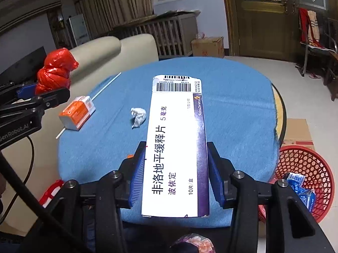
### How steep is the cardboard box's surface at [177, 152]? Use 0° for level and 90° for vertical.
24 degrees.

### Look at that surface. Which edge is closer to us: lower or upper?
Lower.

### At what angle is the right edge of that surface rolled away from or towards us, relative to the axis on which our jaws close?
0 degrees.

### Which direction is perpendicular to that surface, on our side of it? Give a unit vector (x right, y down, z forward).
(-0.03, -0.44, -0.90)

